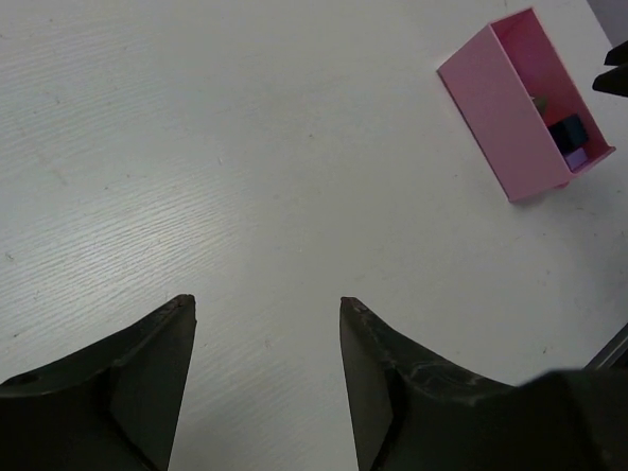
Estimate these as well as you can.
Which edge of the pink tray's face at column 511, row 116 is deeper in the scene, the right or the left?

the left edge

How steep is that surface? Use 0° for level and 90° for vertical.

87 degrees

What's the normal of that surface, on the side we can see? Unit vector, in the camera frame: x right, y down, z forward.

x=-0.77, y=0.45, z=-0.44

